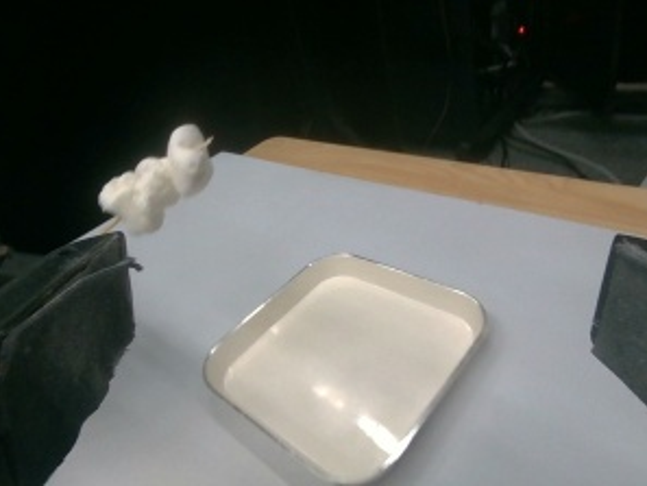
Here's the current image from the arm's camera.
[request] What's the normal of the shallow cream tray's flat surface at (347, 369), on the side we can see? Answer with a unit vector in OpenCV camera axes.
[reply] x=-0.24, y=-0.80, z=-0.56
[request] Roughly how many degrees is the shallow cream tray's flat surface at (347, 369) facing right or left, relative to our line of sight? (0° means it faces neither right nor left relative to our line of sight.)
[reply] Left by 15 degrees.
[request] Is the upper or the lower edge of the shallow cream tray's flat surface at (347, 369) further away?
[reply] The upper edge.
